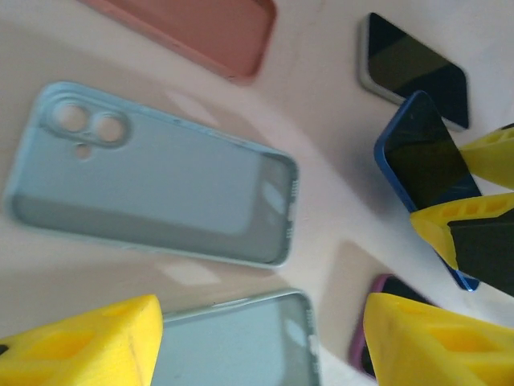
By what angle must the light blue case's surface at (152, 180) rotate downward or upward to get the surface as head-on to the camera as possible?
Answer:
Turn it downward by 12 degrees.
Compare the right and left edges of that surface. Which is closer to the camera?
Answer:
The left edge.
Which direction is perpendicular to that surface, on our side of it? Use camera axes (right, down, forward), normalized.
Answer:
(0.44, -0.16, -0.88)
